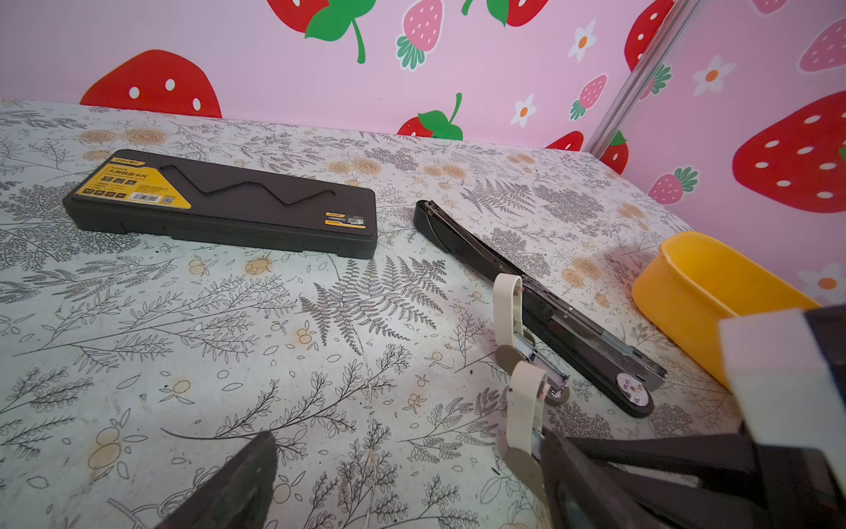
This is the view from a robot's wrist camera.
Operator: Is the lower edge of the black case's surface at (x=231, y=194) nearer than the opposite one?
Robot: yes
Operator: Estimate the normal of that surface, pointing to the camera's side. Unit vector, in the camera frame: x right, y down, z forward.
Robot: (0.26, -0.71, -0.66)
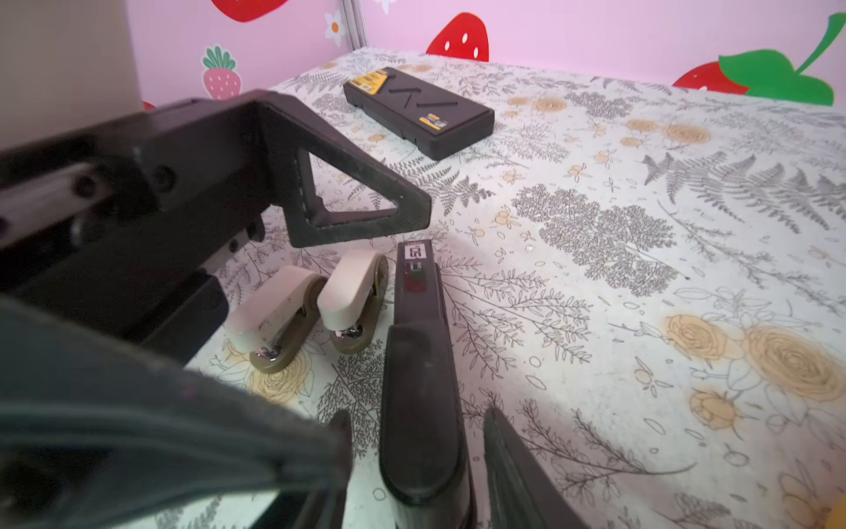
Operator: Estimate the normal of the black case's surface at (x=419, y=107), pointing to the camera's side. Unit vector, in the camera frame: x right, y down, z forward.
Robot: (-0.11, -0.66, -0.74)
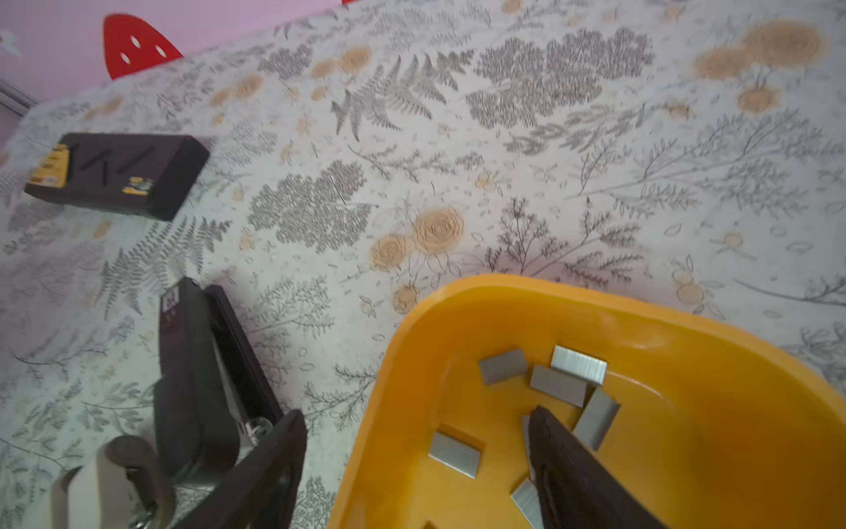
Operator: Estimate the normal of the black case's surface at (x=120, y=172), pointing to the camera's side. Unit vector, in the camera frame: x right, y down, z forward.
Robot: (-0.24, -0.37, -0.90)
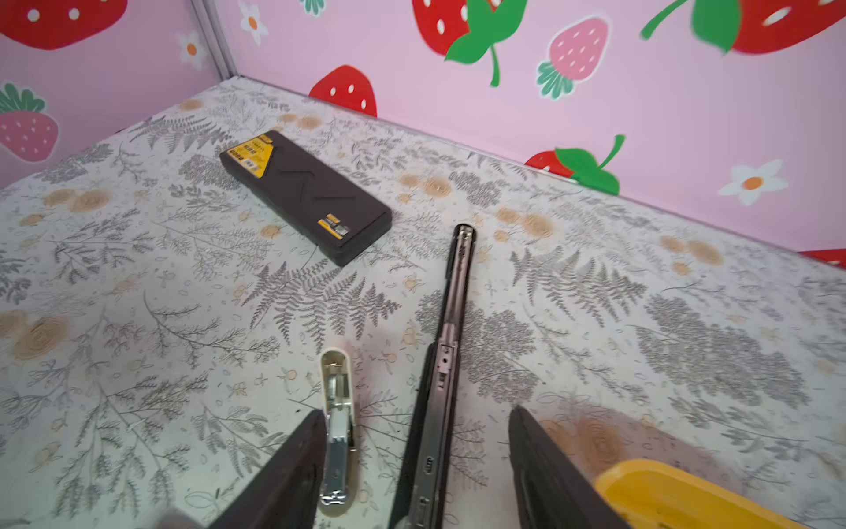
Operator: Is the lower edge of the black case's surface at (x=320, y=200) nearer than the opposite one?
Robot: yes
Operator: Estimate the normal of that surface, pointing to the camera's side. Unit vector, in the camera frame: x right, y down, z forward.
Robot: (0.06, -0.61, -0.79)
